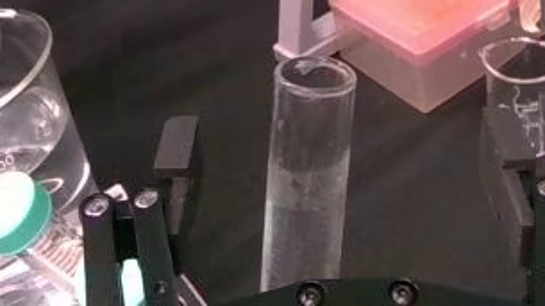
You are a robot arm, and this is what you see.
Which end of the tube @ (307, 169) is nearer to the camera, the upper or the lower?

the upper end

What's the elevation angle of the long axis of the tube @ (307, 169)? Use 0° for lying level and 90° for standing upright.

74 deg

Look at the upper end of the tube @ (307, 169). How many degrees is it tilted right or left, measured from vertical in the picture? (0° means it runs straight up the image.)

right by 5 deg

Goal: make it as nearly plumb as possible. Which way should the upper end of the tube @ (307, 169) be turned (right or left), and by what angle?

turn it left by 14 deg

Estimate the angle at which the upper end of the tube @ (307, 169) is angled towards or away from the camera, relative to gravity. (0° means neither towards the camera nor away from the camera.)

away from the camera by 7 deg

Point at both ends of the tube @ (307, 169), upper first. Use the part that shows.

(317, 55) and (296, 295)

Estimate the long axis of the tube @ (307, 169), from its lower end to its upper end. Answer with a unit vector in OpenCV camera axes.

x=0.06, y=-0.83, z=-0.56

